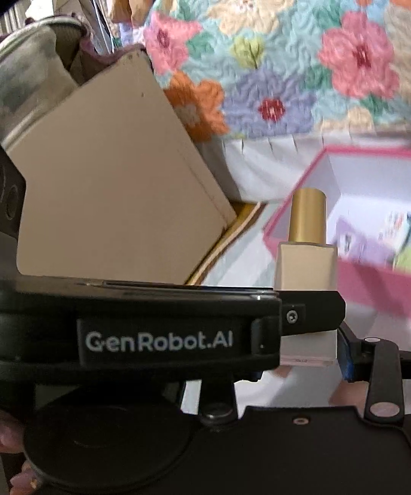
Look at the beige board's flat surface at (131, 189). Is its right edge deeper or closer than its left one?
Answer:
deeper
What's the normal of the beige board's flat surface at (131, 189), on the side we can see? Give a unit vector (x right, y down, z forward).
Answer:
(0.59, 0.21, -0.78)
